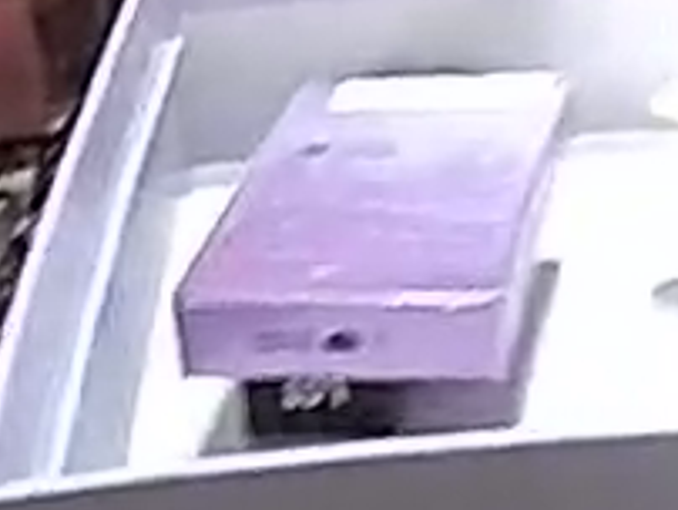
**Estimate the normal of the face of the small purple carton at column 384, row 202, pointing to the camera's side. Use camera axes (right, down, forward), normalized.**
(-0.06, -0.89, -0.44)

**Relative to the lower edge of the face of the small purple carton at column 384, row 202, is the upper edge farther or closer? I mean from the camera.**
farther

